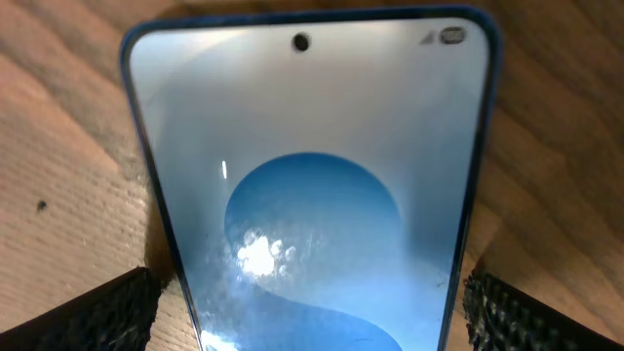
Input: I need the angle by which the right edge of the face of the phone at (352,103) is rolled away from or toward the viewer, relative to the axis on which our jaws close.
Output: 0°
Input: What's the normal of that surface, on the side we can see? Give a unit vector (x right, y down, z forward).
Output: [-0.01, 0.34, -0.94]
